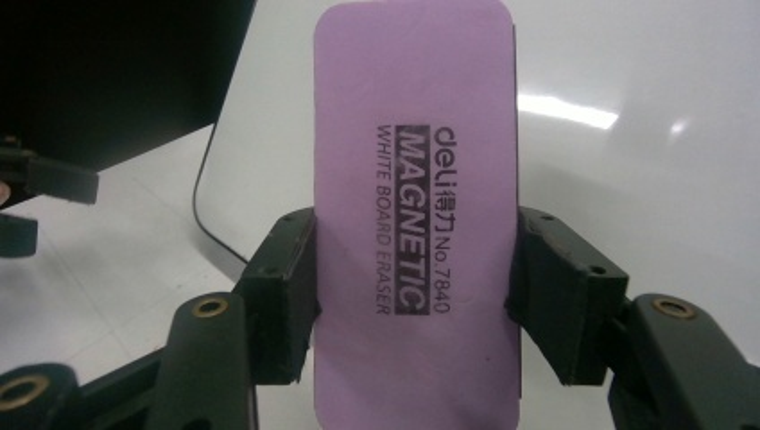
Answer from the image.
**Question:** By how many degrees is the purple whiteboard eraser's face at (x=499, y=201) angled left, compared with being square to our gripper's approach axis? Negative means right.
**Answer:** 6

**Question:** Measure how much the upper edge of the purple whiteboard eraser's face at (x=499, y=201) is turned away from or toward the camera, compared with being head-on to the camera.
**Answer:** toward the camera by 1°

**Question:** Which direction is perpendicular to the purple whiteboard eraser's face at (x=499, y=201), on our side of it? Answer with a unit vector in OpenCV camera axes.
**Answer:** x=-0.09, y=0.06, z=-0.99

